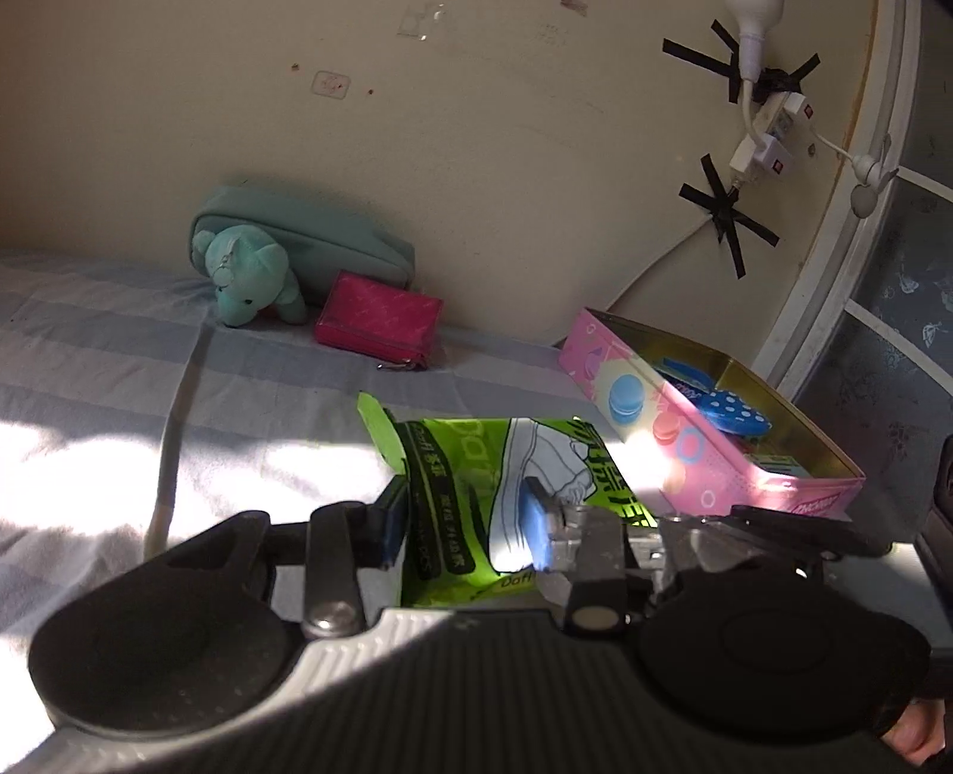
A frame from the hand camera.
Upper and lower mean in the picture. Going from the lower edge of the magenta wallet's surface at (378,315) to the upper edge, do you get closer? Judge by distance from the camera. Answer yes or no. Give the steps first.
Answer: Normal (right, down, forward): (0.35, -0.38, -0.86)
Result: No
